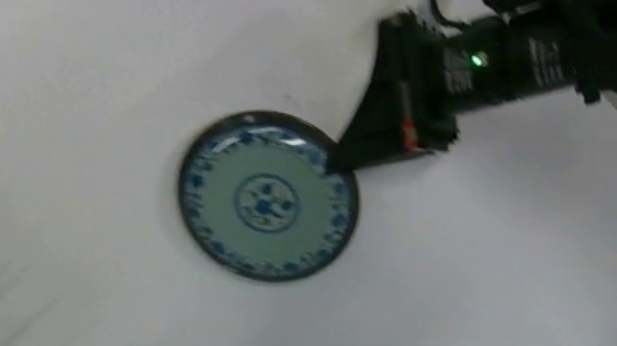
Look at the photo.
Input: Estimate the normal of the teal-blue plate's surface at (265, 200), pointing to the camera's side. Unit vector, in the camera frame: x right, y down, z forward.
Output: (0.28, -0.47, -0.83)
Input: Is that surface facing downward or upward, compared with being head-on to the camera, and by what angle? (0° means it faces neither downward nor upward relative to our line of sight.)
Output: 27° up
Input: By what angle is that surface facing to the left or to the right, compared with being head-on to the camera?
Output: 14° right
